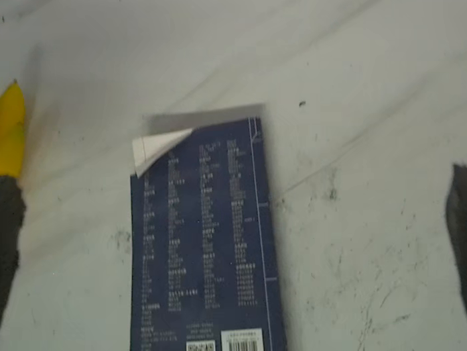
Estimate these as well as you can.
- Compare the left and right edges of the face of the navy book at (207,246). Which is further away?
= The left edge.
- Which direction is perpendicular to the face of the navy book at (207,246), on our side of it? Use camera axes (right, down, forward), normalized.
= (-0.31, -0.14, -0.94)
